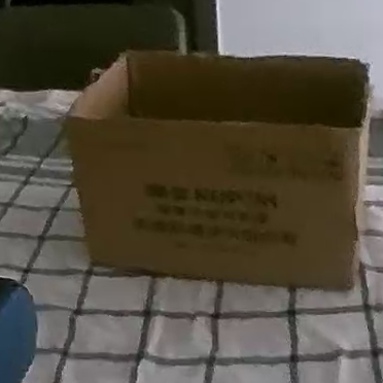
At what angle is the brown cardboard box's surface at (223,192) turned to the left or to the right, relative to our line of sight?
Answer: Left by 15 degrees
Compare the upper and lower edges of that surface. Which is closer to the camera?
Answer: Upper
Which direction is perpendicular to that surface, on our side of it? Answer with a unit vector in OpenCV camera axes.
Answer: x=-0.26, y=0.54, z=-0.80
